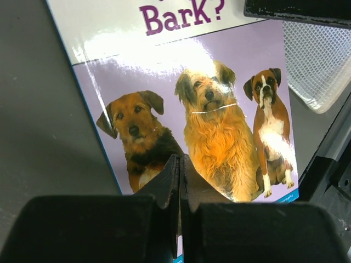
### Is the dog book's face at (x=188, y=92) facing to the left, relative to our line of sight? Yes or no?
no

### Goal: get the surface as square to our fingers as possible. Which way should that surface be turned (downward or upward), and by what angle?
turn it downward by 38 degrees

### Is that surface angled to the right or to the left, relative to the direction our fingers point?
to the right

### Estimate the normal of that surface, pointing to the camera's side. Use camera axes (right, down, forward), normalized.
x=0.36, y=0.19, z=-0.92

